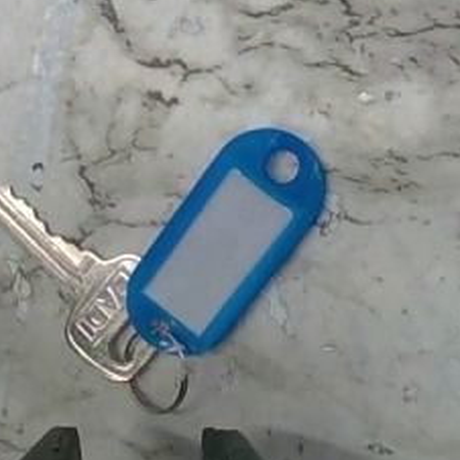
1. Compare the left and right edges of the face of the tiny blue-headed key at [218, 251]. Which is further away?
left
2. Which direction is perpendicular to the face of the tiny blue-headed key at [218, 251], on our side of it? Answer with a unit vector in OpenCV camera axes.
x=-0.18, y=0.06, z=-0.98
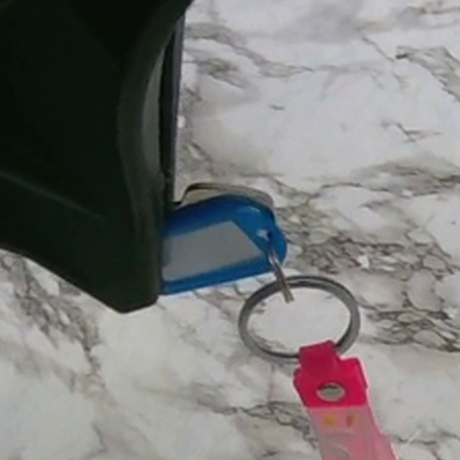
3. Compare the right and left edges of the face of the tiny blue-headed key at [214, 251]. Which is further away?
left
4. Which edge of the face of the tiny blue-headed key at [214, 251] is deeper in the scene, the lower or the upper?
lower
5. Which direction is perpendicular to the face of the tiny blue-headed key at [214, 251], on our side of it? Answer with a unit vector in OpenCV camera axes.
x=-0.17, y=0.77, z=-0.61
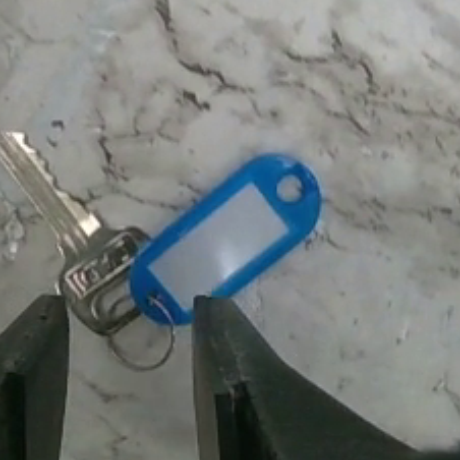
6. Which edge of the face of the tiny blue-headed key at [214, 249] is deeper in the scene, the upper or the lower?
lower
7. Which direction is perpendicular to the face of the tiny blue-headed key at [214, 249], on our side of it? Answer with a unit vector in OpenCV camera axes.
x=0.12, y=0.26, z=-0.96
